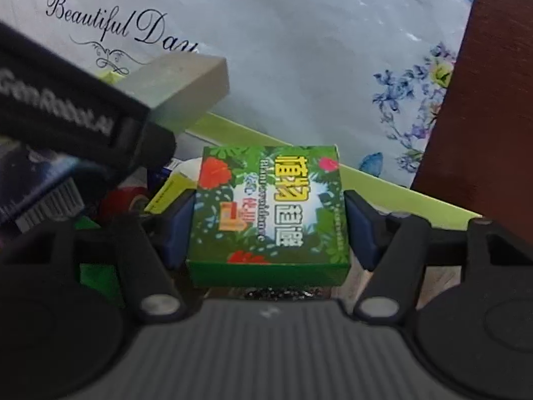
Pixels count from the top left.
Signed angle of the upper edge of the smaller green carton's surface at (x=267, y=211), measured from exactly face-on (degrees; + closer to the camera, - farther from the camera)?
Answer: -31
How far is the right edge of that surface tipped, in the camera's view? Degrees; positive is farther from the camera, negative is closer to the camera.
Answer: -2
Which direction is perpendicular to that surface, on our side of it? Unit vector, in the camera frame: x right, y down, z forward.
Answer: (-0.03, -0.53, -0.84)
